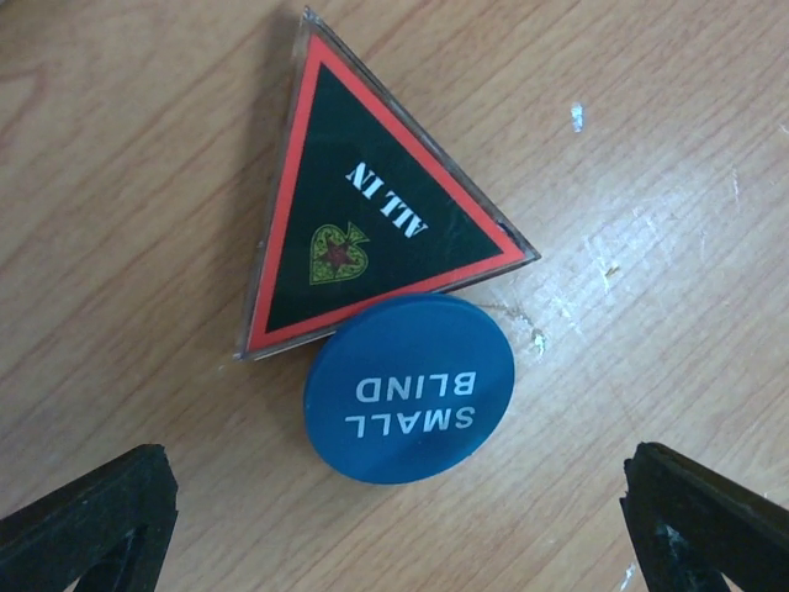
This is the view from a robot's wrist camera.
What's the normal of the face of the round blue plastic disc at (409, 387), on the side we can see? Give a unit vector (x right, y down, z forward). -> [0.26, 0.37, -0.89]
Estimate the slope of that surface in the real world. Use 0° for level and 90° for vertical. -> 10 degrees
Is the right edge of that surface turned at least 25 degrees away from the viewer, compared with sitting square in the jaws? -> no
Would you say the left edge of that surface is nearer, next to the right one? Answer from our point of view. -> yes
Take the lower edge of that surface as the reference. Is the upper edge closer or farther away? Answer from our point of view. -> closer
